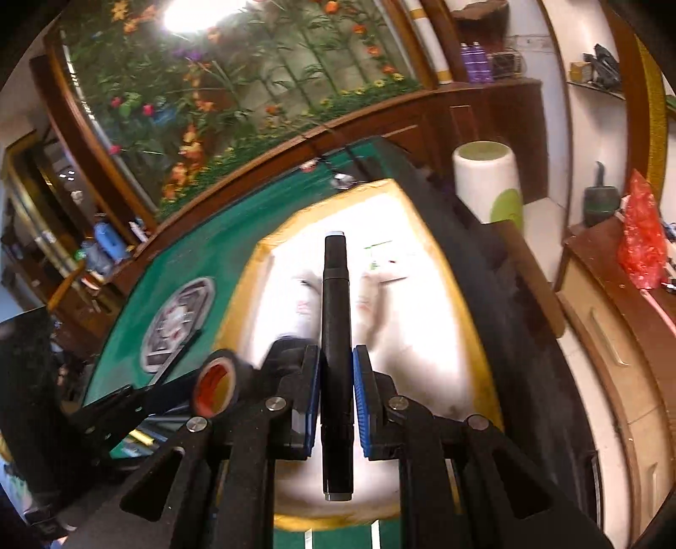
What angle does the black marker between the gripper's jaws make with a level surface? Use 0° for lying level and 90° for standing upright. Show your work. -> Ends: lower (x=338, y=501); upper (x=335, y=232)
Axis, upper to lower (right, down, forward): (0.01, 0.83, -0.56)
Up: (-0.41, -0.67, -0.62)
Result: 13 deg.
